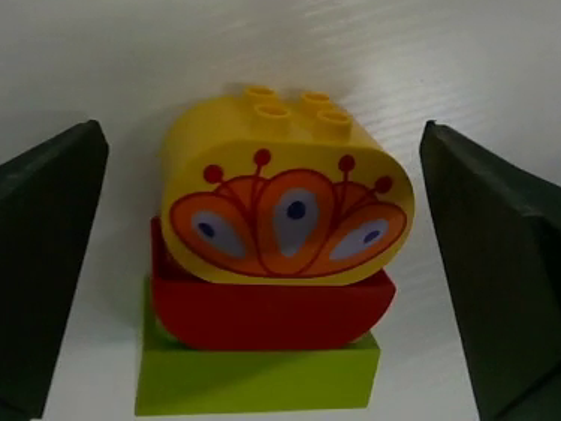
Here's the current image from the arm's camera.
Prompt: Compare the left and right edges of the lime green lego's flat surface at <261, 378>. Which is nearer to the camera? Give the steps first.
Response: Normal (right, down, forward): x=0.24, y=0.46, z=-0.86
Result: left

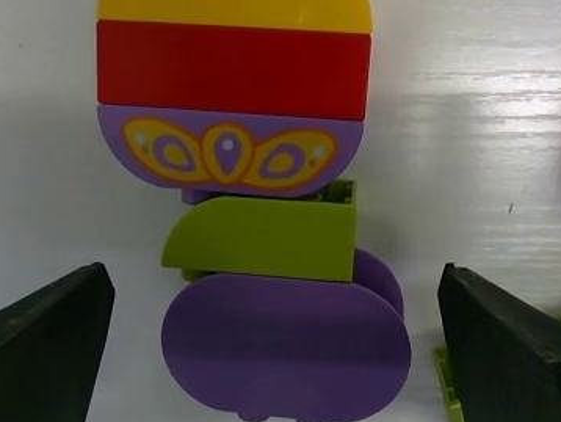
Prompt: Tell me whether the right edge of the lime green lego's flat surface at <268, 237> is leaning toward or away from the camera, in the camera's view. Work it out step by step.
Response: Normal (right, down, forward): x=-0.13, y=0.20, z=-0.97
Result: toward

